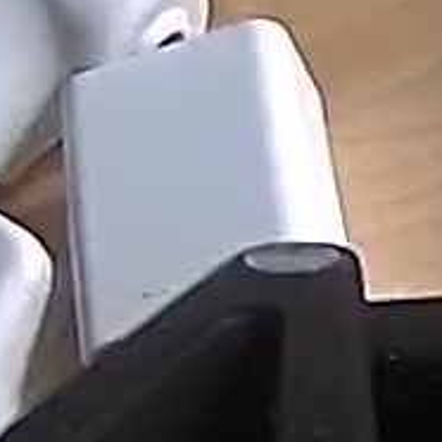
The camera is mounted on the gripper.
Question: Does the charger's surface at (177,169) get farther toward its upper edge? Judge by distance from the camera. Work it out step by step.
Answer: Normal (right, down, forward): [-0.35, -0.53, -0.77]
Result: Yes

